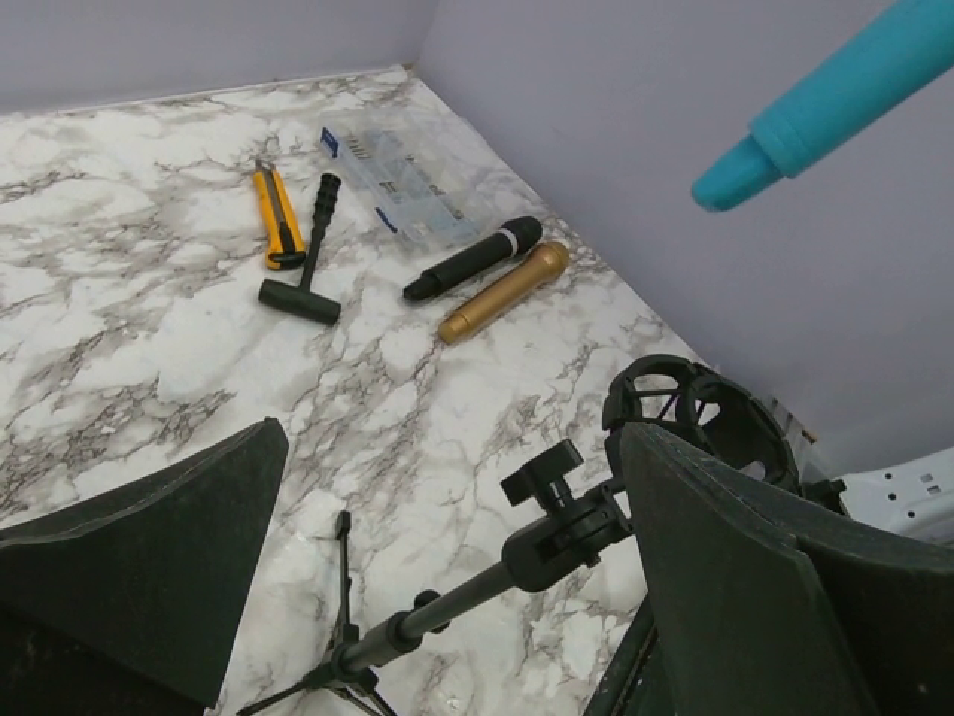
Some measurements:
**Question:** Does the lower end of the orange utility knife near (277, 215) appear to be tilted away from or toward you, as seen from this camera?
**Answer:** Toward.

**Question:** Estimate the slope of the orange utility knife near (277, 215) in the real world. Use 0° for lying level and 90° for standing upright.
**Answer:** 1°.

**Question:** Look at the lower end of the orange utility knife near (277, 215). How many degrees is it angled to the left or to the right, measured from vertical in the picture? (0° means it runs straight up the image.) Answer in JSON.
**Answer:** {"direction": "right", "degrees": 14}

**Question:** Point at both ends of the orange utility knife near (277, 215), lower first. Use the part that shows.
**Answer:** (291, 268) and (263, 159)

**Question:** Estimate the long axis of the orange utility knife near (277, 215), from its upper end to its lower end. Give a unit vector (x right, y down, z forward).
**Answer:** (0.34, 0.83, -0.44)

